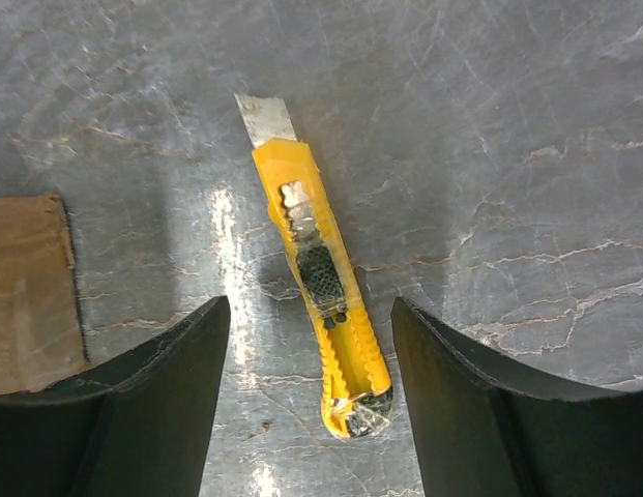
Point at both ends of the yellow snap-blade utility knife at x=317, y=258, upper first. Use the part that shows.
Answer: x=260, y=87 and x=376, y=432
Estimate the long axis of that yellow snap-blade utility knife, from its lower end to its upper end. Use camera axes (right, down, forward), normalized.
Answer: x=-0.31, y=-0.94, z=-0.14
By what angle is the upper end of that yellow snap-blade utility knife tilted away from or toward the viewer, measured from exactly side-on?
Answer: toward the viewer by 11°
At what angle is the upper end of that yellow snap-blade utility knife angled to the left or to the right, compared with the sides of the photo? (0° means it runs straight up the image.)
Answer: to the left by 19°
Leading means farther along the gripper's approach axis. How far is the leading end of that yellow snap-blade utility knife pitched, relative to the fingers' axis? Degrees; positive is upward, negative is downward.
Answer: 49
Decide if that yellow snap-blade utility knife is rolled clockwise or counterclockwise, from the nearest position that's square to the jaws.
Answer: counterclockwise
